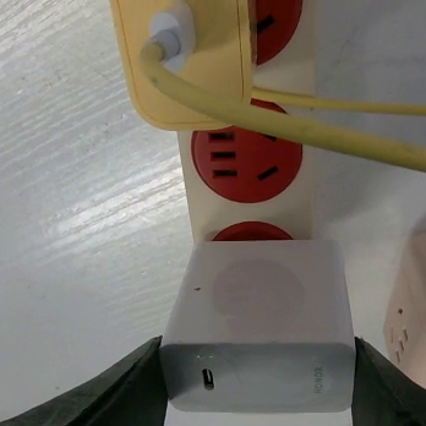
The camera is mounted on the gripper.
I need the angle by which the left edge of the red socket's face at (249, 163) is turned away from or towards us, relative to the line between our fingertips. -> 0 degrees
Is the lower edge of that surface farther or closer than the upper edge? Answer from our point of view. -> farther
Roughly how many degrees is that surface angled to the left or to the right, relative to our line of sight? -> left by 3 degrees
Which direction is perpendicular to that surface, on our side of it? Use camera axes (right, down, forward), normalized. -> [-0.11, 0.49, -0.87]
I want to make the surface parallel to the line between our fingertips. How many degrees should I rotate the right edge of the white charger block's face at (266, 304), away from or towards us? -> turn it away from us by 2 degrees
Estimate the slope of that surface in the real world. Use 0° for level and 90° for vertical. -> 89 degrees
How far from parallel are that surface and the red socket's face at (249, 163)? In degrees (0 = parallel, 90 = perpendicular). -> 88 degrees
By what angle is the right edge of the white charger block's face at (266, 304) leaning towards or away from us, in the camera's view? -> towards by 5 degrees
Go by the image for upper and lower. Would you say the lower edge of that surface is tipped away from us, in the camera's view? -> nope
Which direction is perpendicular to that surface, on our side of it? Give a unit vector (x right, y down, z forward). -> [-0.11, -0.89, -0.45]
